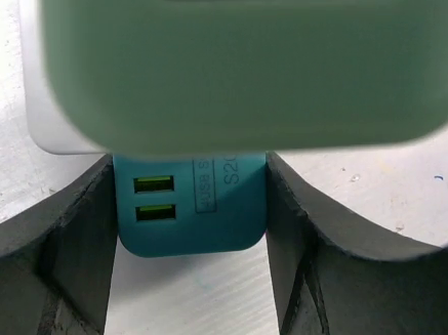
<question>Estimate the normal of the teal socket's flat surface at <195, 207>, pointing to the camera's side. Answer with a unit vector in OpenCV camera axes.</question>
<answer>[0.13, 0.11, -0.99]</answer>
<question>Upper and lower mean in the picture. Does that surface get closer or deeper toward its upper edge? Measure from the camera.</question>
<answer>Closer.</answer>
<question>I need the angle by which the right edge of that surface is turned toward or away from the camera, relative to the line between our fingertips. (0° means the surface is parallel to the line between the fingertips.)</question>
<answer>Away by 6 degrees.</answer>
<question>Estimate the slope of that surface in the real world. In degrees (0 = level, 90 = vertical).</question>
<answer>11 degrees.</answer>
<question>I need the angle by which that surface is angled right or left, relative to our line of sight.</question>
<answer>Right by 4 degrees.</answer>
